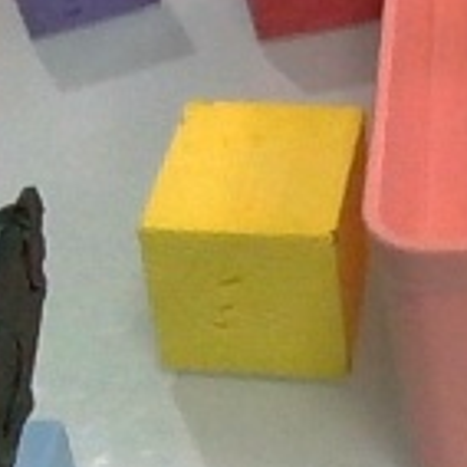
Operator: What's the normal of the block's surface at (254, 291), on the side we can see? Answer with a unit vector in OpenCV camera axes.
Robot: [-0.22, 0.68, -0.70]
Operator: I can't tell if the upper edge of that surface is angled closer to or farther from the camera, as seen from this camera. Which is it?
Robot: closer
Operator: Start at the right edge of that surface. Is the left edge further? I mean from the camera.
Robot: yes
